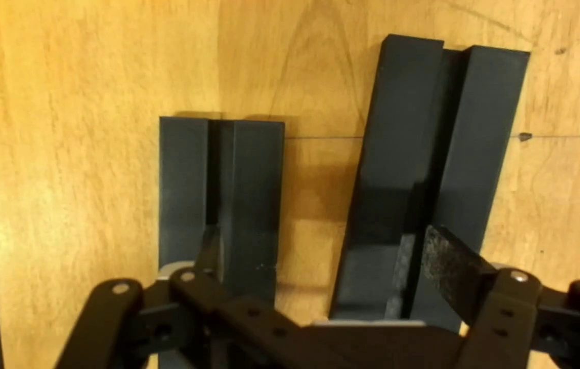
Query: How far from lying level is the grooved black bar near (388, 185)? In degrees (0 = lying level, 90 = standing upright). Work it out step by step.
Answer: Ends: lower (358, 325); upper (420, 36)
Axis, upper to lower (right, down, forward): [-0.16, 0.97, 0.15]
Up: [0.00, 0.14, -0.99]
Result: 1 degree
